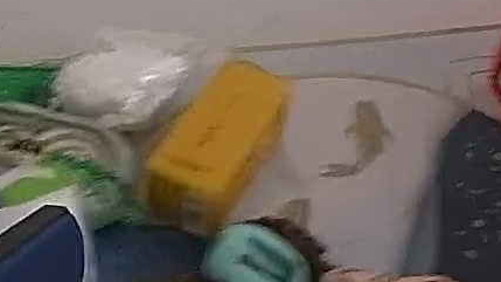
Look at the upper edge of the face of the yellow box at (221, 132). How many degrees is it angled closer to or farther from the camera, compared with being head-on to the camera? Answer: farther by 40°
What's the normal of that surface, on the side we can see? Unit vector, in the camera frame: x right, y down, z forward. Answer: (0.14, -0.63, -0.76)
